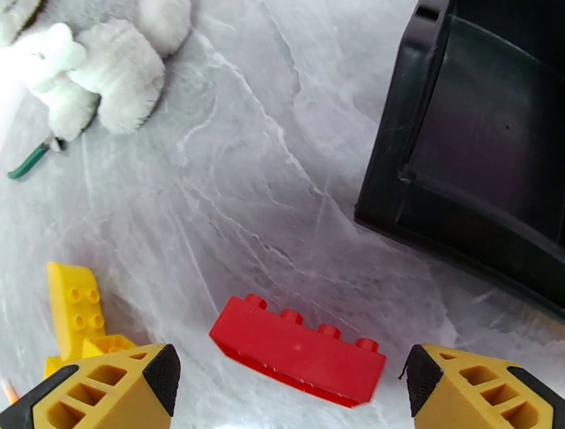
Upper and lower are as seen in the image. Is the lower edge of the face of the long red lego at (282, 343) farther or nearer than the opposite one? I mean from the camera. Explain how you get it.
Normal (right, down, forward): x=-0.04, y=-0.57, z=-0.82
Result: Nearer
